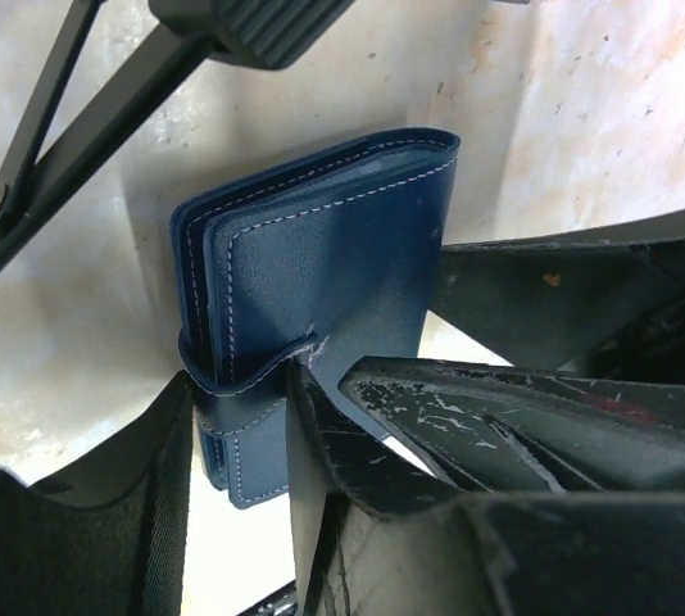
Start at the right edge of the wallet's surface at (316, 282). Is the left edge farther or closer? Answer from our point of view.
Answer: closer
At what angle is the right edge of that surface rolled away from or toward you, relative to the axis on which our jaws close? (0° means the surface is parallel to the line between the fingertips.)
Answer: 30 deg away
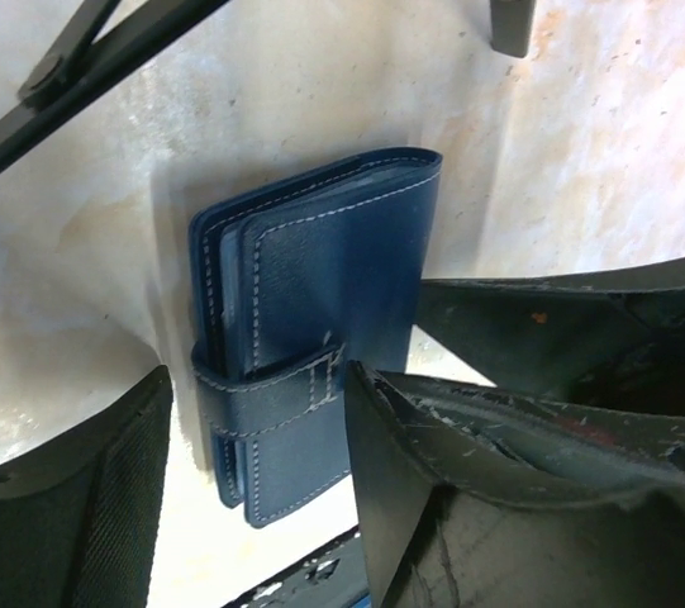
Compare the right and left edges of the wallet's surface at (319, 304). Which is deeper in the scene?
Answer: right
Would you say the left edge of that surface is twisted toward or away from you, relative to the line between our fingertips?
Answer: toward
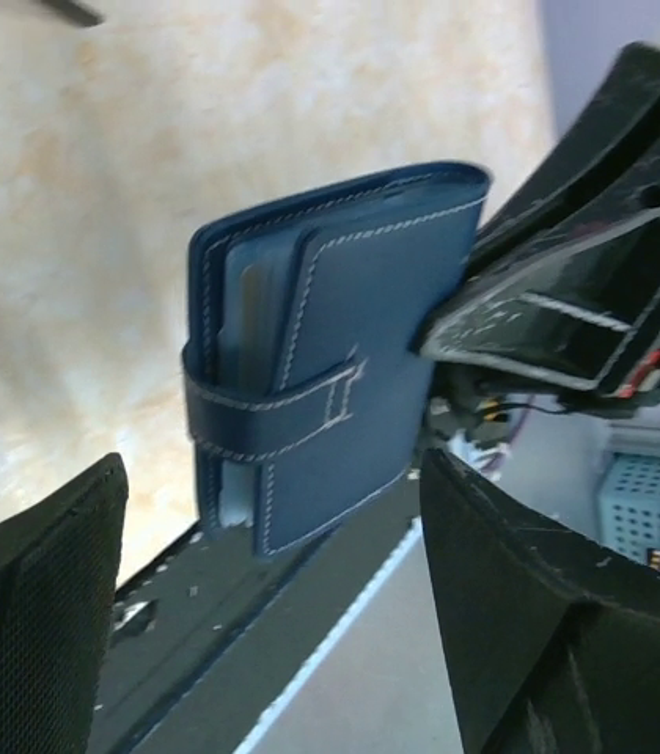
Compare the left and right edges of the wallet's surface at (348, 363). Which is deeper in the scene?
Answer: right
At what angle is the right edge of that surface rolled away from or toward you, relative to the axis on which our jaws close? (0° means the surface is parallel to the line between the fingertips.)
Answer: 37 deg away
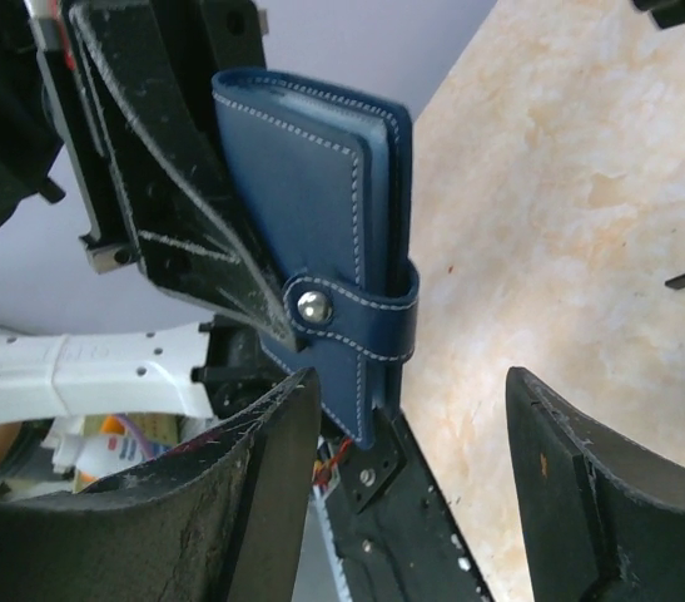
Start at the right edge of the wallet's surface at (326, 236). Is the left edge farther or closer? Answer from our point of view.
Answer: farther
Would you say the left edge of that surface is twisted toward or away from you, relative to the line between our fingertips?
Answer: away
